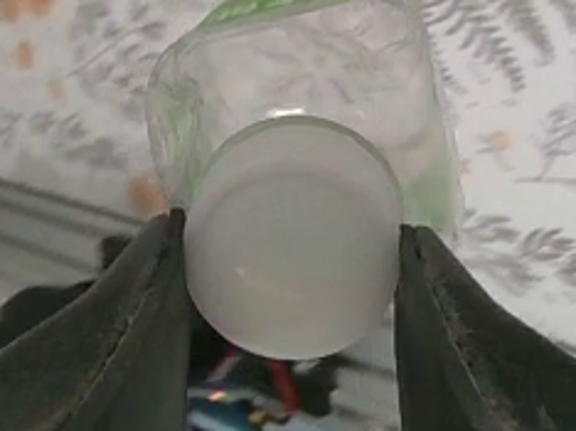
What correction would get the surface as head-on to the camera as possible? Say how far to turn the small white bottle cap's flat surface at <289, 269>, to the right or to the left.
turn it left by 3°

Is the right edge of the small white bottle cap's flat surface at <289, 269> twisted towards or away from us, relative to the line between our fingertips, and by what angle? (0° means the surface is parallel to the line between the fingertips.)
away by 4°

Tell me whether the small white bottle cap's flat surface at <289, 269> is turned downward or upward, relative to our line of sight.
down

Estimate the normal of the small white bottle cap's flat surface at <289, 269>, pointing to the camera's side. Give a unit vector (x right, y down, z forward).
x=0.05, y=0.30, z=-0.95

